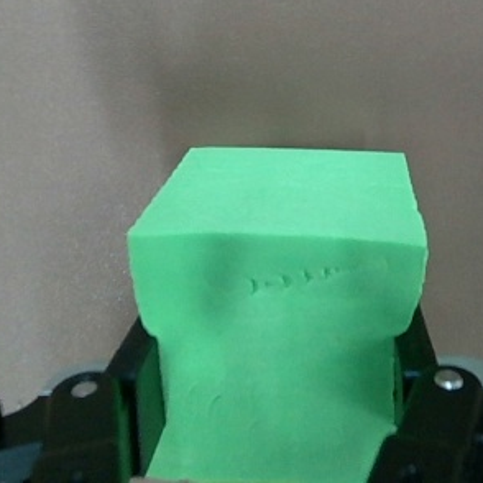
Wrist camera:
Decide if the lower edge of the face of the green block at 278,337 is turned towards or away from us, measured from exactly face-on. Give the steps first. Normal (right, down, forward): x=-0.09, y=0.39, z=-0.92
Result: away from us
